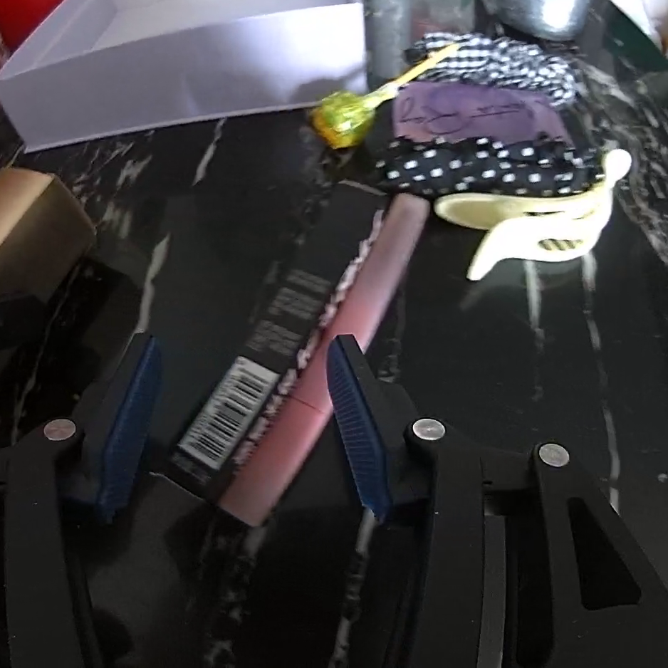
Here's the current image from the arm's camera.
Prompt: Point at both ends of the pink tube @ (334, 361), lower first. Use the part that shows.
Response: (235, 517) and (418, 197)

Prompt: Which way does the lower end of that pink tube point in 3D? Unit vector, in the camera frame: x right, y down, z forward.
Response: x=-0.46, y=0.81, z=-0.37

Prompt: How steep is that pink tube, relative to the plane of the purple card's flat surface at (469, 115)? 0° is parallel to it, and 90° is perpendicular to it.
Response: 1°.

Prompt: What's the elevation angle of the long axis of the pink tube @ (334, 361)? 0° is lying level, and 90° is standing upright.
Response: 0°.

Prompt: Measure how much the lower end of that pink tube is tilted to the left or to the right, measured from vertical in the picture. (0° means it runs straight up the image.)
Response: 30° to the left.

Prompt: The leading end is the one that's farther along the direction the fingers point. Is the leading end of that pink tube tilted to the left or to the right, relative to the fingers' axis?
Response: To the right.

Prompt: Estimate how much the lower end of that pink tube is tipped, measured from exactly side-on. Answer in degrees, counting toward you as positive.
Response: 22

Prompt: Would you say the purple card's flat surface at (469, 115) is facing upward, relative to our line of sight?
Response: Yes.

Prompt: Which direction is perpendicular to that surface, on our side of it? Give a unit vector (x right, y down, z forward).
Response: x=-0.03, y=-0.41, z=-0.91

